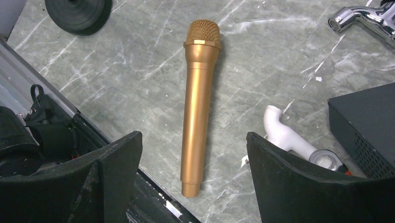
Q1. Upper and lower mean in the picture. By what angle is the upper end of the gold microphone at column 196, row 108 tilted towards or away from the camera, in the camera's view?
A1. Towards the camera by 6°.

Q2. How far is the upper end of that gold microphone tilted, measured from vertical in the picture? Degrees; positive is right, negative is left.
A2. 4

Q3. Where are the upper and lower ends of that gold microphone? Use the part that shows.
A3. column 203, row 19 and column 189, row 197

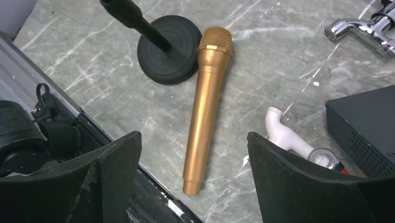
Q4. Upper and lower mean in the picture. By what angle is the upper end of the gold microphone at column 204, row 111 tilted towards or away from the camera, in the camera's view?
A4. Towards the camera by 3°.

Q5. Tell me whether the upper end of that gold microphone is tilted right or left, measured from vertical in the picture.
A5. Right.

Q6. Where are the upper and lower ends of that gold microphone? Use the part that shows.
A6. column 219, row 27 and column 188, row 195

